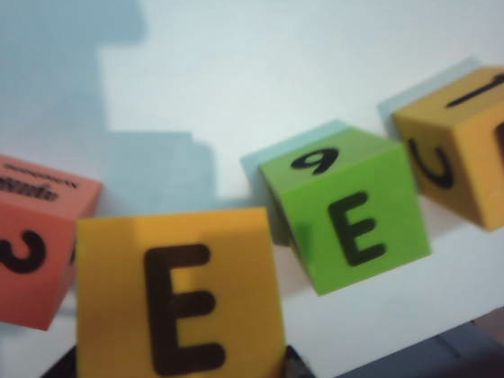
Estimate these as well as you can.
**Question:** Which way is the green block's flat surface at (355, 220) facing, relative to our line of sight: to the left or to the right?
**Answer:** Right.

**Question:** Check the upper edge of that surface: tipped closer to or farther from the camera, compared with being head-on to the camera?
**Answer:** Closer.

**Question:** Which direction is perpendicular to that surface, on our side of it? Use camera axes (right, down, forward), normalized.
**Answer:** [0.15, 0.27, -0.95]

